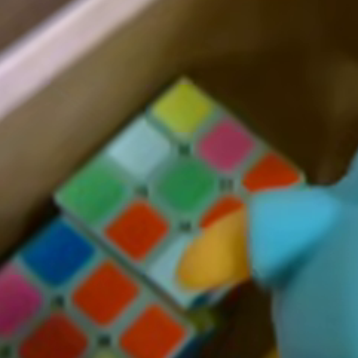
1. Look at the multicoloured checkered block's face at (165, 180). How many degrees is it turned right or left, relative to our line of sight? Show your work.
Normal (right, down, forward): x=-0.30, y=-0.22, z=-0.93
Result: Left by 19°.
